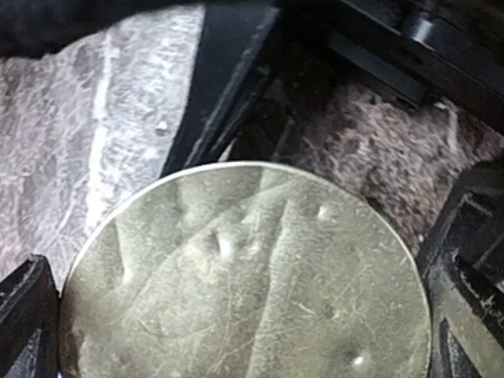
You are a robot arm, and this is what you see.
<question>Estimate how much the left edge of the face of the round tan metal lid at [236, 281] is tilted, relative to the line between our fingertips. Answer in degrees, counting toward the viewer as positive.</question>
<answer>-1</answer>
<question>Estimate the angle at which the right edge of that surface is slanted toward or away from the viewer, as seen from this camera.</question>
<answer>2 deg toward.</answer>
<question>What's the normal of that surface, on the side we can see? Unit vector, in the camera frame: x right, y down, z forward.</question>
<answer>x=-0.01, y=-0.13, z=-0.99</answer>
